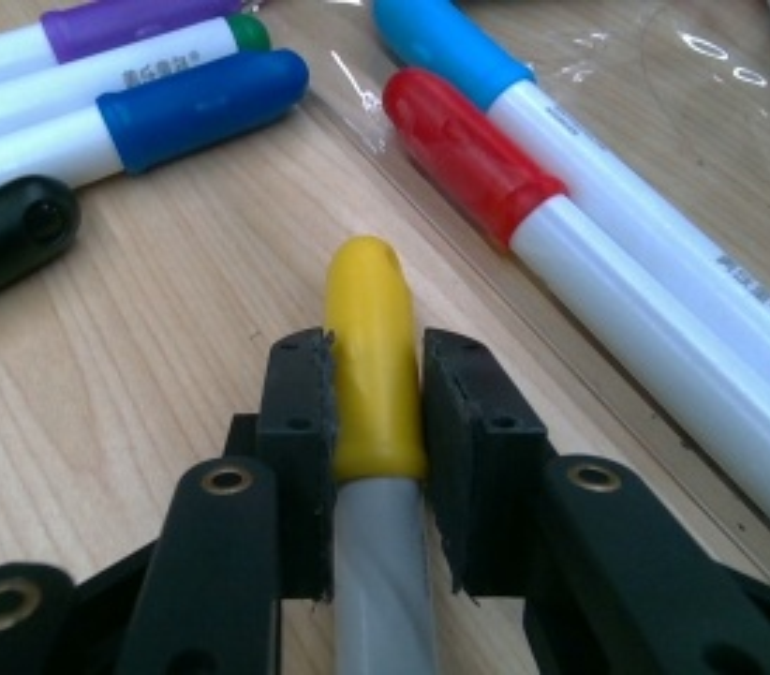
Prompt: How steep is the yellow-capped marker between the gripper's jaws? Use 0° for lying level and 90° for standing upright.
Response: 6°.

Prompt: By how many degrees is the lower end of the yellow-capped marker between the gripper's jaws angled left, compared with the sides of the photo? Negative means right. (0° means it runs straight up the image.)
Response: -5

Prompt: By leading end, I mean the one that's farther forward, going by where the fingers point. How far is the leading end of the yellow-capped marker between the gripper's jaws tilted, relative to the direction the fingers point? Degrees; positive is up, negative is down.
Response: 39

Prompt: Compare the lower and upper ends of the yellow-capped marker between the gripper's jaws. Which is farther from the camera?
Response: Upper.

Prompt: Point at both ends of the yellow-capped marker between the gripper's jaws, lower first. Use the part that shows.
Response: (384, 481) and (363, 237)

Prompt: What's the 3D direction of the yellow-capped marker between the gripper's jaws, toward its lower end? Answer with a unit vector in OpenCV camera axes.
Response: [0.08, 0.84, -0.54]

